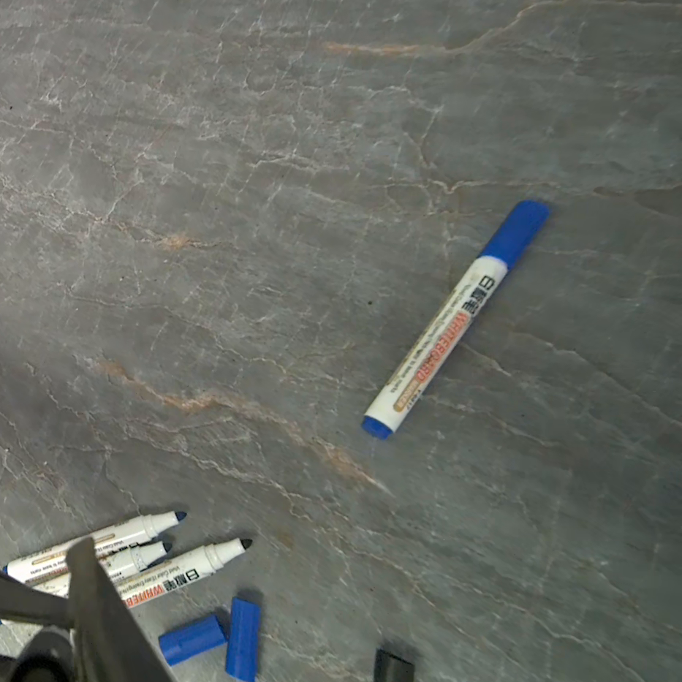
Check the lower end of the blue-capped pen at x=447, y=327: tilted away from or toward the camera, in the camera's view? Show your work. Ends: lower x=370, y=434; upper x=538, y=201
Axis, upper to lower (right, down, forward): x=-0.51, y=0.80, z=-0.32
Result: Toward the camera
